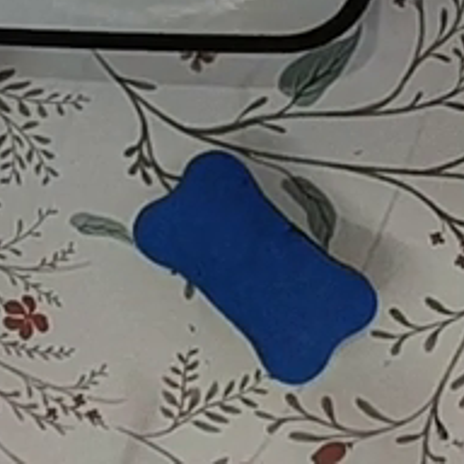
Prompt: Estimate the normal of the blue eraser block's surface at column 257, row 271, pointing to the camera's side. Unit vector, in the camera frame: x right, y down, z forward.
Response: x=-0.09, y=-0.03, z=-1.00

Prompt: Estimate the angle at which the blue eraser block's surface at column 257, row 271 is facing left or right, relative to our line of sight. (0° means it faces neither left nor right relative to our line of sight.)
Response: 3° left

